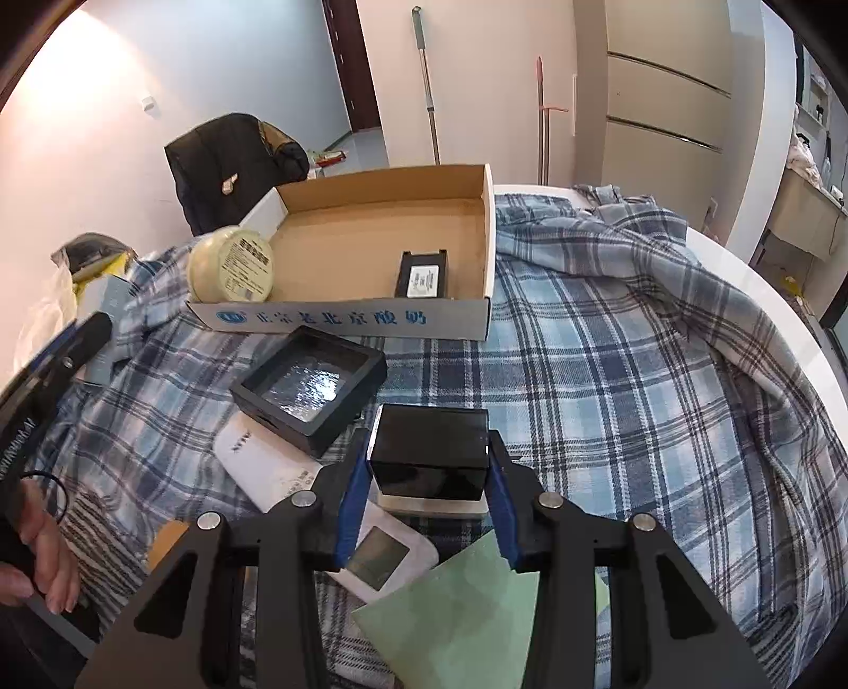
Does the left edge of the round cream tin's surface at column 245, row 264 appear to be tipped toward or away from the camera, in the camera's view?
toward the camera
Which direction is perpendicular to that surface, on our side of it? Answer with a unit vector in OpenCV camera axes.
x=0.94, y=0.05, z=-0.33
